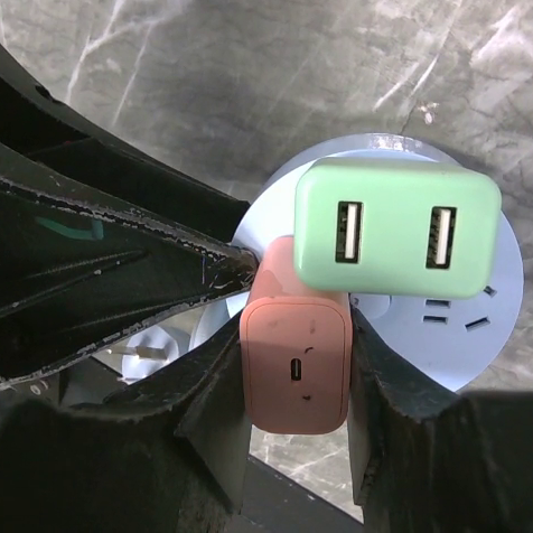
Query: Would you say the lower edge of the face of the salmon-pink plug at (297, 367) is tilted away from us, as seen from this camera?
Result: Yes
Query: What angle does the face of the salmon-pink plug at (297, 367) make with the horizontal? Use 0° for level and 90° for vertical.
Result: 18 degrees
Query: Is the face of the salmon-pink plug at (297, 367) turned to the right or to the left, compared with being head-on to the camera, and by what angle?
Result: To the left by 7 degrees
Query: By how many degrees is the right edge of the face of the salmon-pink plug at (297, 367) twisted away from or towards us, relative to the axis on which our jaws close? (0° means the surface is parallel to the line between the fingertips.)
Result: Towards us by 3 degrees
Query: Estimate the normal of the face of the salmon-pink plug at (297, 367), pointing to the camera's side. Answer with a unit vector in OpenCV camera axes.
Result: [-0.17, 0.38, -0.91]
